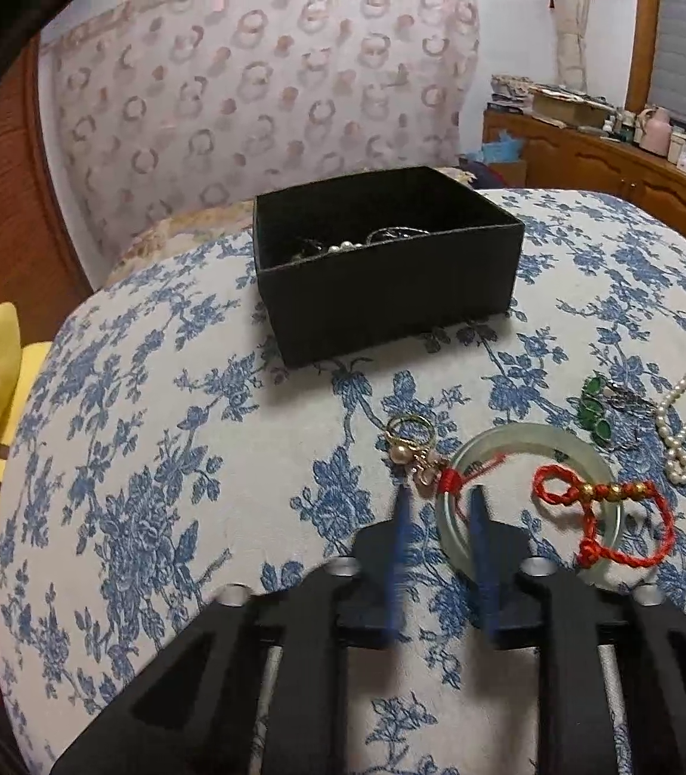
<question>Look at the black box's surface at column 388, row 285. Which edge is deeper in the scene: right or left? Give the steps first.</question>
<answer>Normal (right, down, forward): [0.25, 0.71, -0.66]
Result: Right.</answer>
